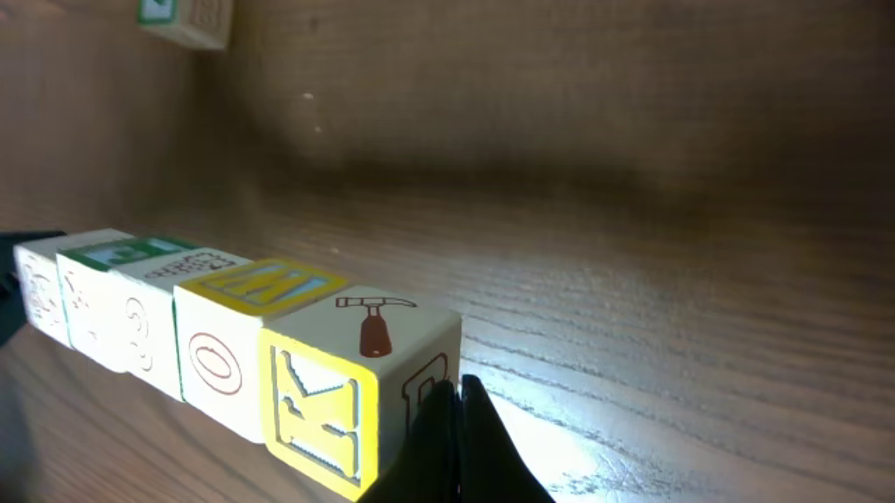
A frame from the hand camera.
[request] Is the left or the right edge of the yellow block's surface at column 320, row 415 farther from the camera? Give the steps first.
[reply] Normal (right, down, forward): [-0.46, 0.15, -0.88]
Result: left
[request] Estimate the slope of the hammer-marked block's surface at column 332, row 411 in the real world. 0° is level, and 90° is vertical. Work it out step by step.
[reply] Normal (right, down, forward): [-0.46, 0.15, -0.88]
Up: [-0.40, 0.02, -0.92]
Result: 9°
